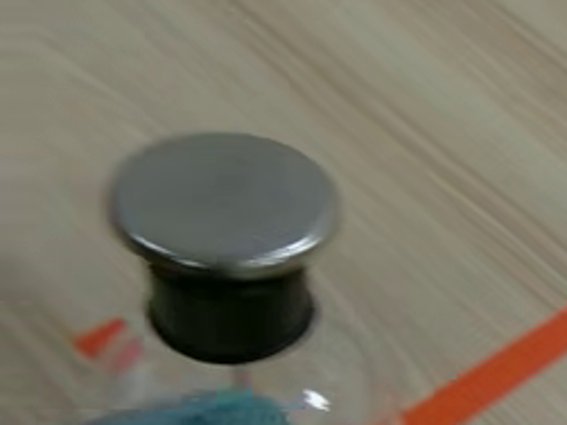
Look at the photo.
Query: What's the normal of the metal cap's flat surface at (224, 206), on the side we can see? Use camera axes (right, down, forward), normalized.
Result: [-0.04, -0.74, -0.67]
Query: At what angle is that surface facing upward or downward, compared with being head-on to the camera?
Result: up by 48 degrees
